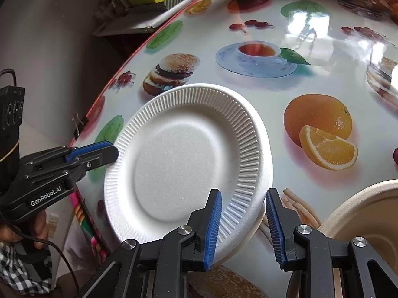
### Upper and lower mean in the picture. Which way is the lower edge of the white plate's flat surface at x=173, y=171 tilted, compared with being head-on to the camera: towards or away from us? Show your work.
Normal (right, down, forward): (-0.43, -0.38, -0.82)
Result: towards

